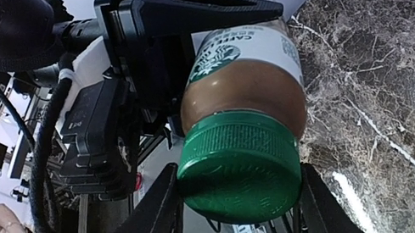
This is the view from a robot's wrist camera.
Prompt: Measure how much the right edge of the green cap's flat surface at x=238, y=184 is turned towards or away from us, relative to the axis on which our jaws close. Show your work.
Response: Normal (right, down, forward): (-0.15, 0.51, -0.85)
Line between the fingertips: (0.99, 0.01, -0.11)
Result: 3° towards us

